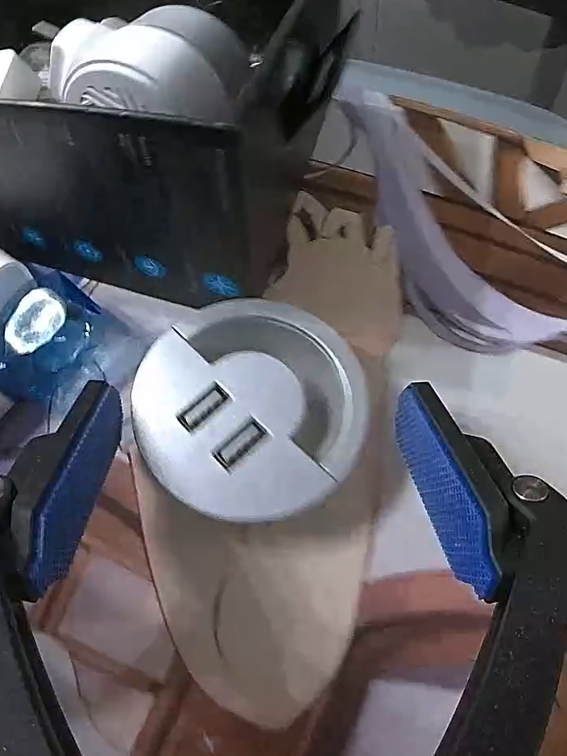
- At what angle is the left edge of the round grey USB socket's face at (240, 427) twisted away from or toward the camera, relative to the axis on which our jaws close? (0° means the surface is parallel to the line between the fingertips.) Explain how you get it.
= Normal (right, down, forward): [0.06, -0.48, -0.88]
Line between the fingertips: [1.00, 0.00, 0.05]
Result: 1 degree toward
